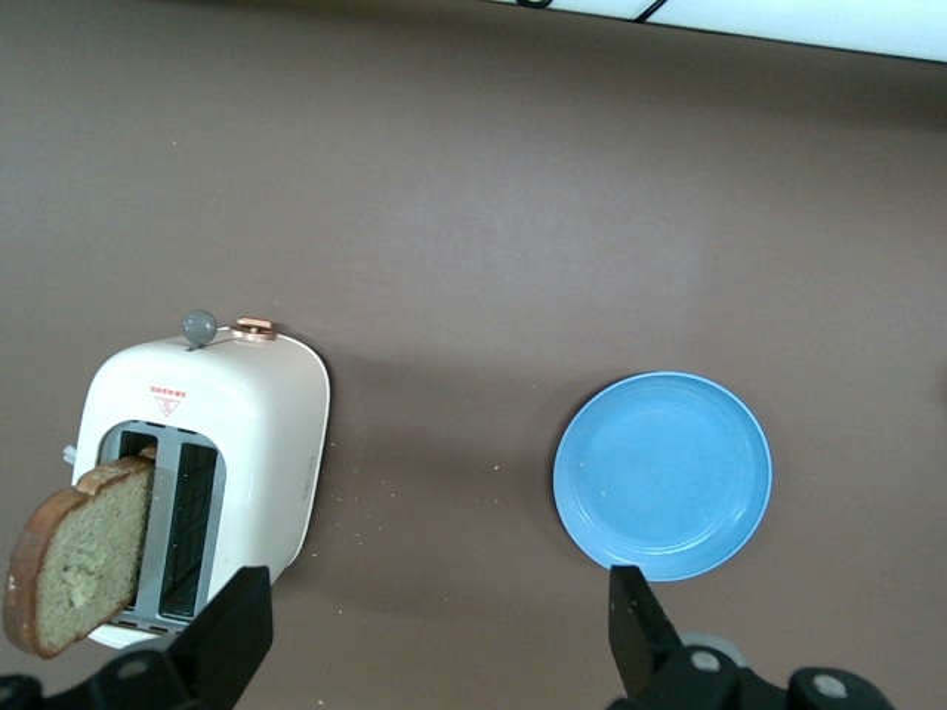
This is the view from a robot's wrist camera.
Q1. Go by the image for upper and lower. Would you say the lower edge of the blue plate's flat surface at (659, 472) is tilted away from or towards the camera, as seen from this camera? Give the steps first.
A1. Normal (right, down, forward): (-0.03, 0.10, -0.99)
Result: away

